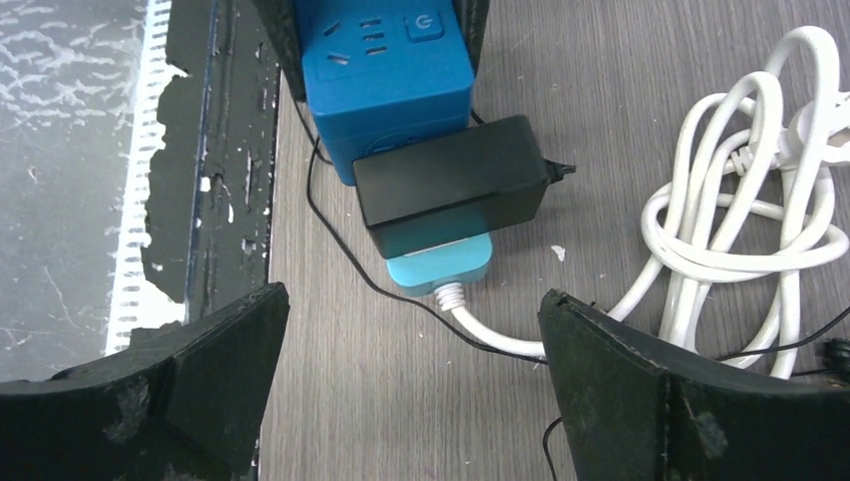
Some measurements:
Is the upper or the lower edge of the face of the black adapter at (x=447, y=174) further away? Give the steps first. Normal (right, down, forward): x=-0.05, y=-0.25, z=-0.97
Result: upper
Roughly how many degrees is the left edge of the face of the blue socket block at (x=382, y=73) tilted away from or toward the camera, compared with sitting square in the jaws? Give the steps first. Normal (right, down, forward): x=-0.02, y=-0.28, z=-0.96
Line between the fingertips: x=1.00, y=0.00, z=0.02
Result: 2 degrees away
